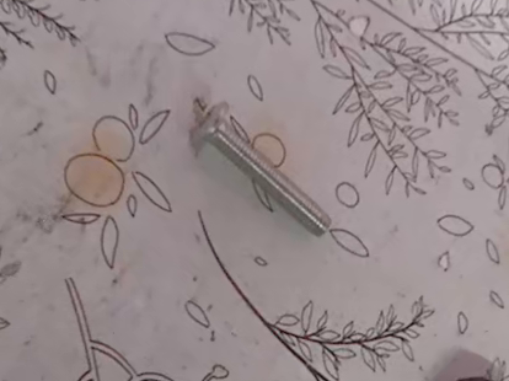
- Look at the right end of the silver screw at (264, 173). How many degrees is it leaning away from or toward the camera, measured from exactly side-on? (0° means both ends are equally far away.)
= away by 7 deg
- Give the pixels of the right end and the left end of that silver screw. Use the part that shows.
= (328, 232) and (198, 111)
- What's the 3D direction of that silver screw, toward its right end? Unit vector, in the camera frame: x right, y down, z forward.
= x=0.75, y=0.65, z=0.13
